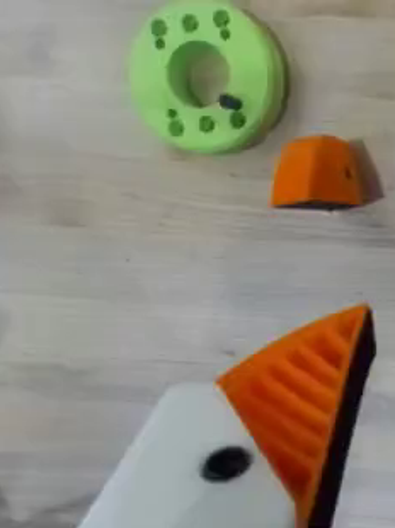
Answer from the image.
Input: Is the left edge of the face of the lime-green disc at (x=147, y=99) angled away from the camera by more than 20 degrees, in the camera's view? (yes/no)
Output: yes
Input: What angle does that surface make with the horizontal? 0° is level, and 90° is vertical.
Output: 1 degree
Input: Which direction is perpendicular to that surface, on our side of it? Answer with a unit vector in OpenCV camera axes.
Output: [-0.52, 0.08, -0.85]
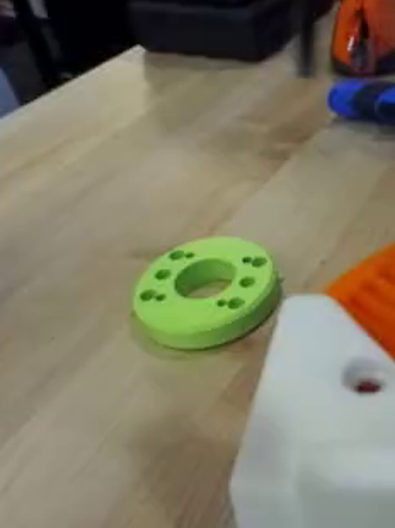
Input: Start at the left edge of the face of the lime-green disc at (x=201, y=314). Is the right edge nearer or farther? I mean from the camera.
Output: nearer
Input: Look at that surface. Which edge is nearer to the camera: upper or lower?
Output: the lower edge
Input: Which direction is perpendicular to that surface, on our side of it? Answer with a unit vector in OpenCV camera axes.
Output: [-0.25, -0.75, -0.62]
